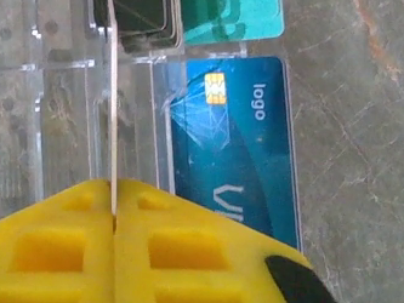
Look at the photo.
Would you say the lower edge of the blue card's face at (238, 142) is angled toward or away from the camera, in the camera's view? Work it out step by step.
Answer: Normal (right, down, forward): [-0.57, 0.18, -0.80]
Result: Away
